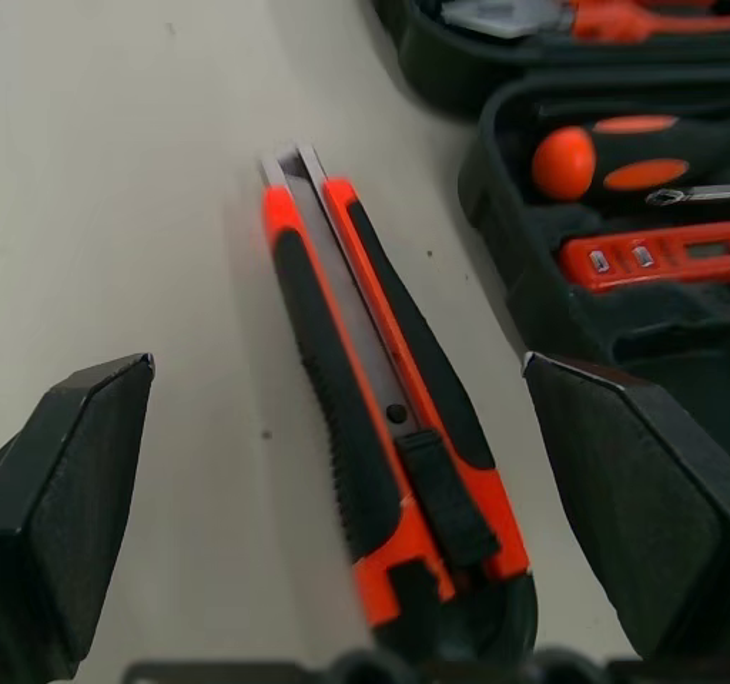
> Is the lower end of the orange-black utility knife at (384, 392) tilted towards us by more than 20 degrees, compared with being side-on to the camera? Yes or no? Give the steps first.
Ends: lower (485, 667); upper (292, 148)
Axis, upper to lower (right, down, forward): x=0.31, y=0.83, z=-0.47
Result: Yes
